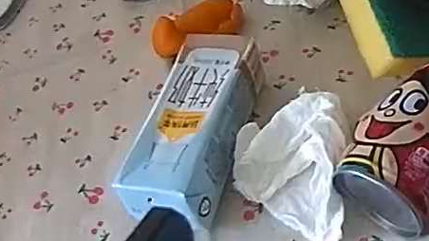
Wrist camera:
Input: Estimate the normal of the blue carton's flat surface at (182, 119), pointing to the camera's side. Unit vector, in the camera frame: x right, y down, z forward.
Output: (-0.29, -0.67, -0.69)
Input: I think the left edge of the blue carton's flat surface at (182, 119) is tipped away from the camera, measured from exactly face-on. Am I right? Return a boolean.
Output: True
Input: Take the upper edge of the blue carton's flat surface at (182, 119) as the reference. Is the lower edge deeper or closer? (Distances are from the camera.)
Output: Closer.
